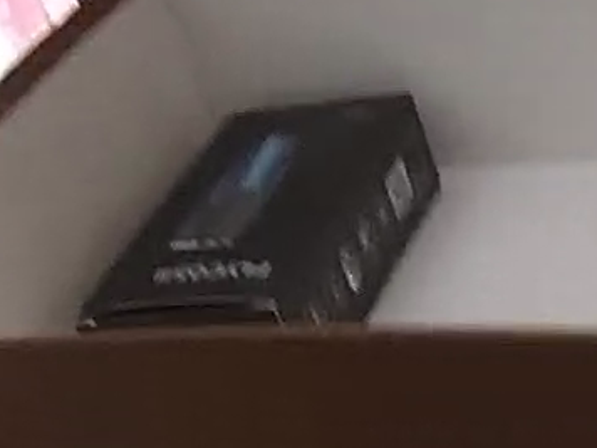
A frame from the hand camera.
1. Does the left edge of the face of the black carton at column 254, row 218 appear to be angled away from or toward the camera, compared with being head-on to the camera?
Away from the camera.
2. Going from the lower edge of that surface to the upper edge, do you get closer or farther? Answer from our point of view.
Farther.
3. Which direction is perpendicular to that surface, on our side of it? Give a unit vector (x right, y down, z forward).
[-0.32, -0.81, -0.50]
